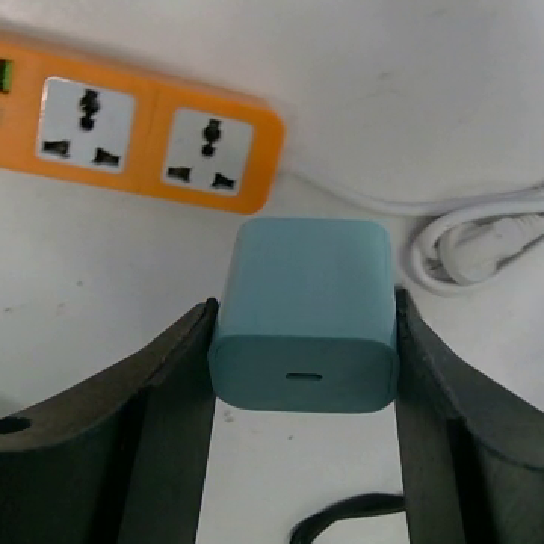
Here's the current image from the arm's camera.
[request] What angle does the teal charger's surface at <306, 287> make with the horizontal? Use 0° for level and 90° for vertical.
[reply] 76°
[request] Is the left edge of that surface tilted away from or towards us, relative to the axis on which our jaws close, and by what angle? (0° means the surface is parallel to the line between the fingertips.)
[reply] 1° towards
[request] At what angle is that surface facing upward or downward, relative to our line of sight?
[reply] 48° up
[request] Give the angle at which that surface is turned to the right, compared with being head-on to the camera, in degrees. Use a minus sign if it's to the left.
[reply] 0
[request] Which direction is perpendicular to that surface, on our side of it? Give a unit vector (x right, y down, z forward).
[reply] [-0.04, -0.76, -0.65]
